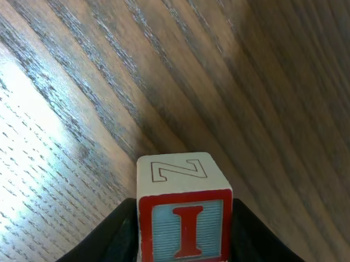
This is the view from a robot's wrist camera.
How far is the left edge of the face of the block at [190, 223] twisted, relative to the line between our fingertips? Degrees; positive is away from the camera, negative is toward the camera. -8
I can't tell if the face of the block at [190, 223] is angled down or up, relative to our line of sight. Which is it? down
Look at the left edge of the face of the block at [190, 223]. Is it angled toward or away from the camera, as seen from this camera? toward the camera
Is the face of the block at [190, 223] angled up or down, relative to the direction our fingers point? up
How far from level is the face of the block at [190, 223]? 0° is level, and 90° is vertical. 4°
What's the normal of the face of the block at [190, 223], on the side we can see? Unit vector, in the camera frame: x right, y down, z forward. [0.12, 0.25, -0.96]
